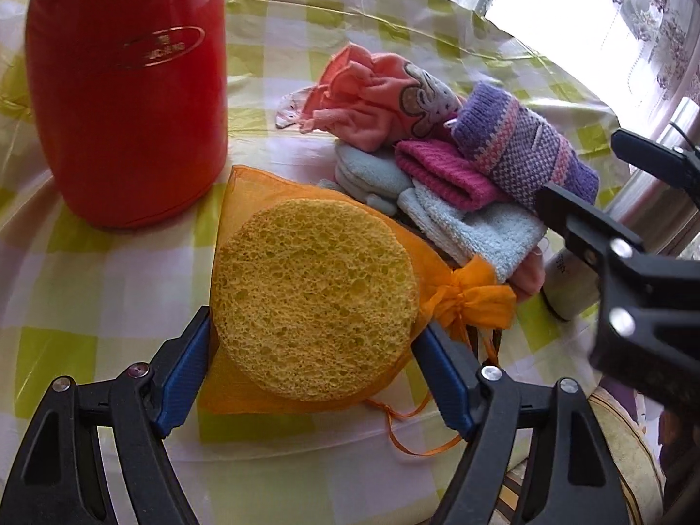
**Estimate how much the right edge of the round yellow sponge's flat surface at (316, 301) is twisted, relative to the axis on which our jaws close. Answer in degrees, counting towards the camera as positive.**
-1

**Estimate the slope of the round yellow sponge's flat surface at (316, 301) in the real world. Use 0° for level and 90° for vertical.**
21 degrees

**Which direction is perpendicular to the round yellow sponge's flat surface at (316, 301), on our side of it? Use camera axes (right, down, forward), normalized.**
(0.15, -0.22, -0.96)

